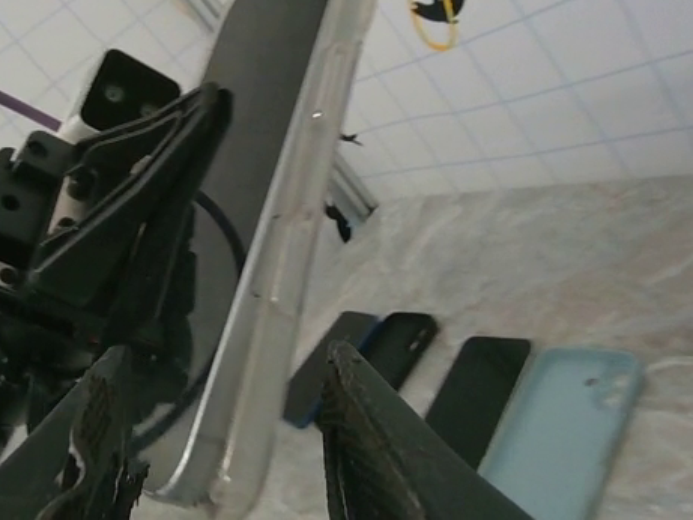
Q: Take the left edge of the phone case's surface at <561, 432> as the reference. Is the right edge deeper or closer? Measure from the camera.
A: Closer
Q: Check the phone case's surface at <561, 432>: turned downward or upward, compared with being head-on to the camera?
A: Upward
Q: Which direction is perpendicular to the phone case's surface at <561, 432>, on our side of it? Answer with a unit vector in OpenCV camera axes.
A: [-0.56, -0.71, -0.43]
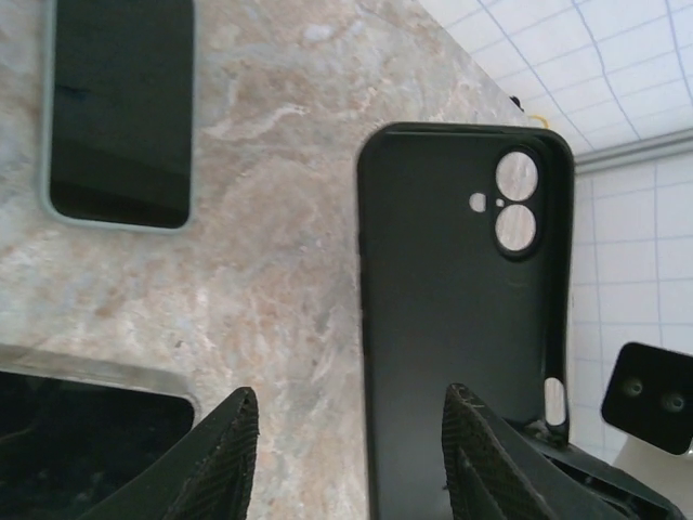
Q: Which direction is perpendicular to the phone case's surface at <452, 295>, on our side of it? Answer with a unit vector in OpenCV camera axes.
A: [0.36, 0.08, -0.93]
